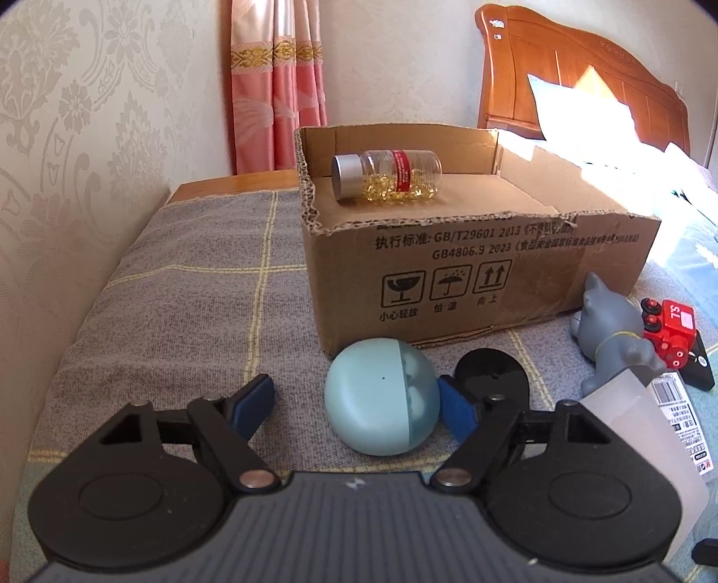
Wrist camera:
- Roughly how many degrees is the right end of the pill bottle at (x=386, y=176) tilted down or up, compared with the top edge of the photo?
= up by 3 degrees
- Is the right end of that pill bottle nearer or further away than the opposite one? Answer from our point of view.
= further away
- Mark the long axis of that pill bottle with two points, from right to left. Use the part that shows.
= (x=442, y=174) and (x=331, y=180)
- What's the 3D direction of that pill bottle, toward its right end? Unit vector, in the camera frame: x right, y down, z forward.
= [0.98, -0.14, 0.16]
